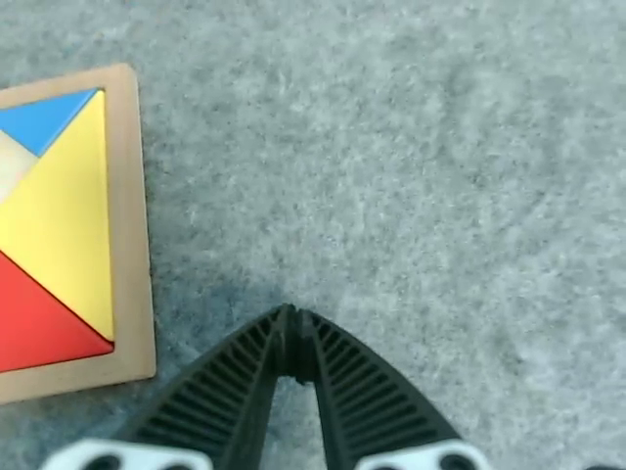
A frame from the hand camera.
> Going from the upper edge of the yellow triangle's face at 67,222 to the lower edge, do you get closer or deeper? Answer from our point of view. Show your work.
Normal (right, down, forward): x=-0.10, y=-0.28, z=-0.95
Result: Closer
